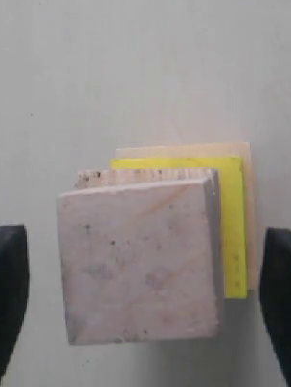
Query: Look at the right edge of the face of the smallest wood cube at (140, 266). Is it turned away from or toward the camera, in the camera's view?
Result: Toward
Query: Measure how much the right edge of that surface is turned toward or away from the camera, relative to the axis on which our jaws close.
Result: 9 degrees toward
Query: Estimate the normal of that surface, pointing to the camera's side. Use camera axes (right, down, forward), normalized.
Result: x=-0.16, y=0.04, z=-0.99
